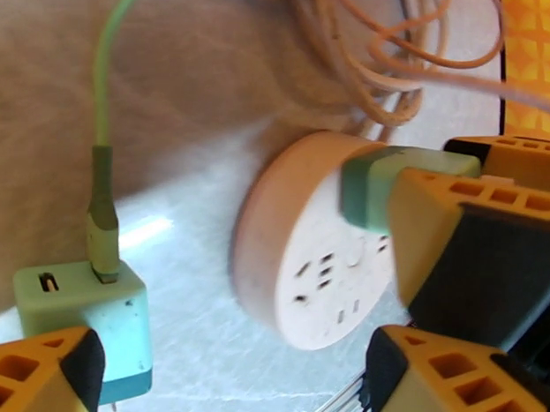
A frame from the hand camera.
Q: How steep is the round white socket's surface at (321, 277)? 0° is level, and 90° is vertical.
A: 4 degrees
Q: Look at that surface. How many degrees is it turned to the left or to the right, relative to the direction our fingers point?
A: right by 32 degrees
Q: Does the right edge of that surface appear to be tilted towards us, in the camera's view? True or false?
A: false
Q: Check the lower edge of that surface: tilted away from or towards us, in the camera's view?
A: away
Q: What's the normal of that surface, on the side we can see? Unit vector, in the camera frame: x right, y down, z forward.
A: (0.62, 0.27, -0.73)
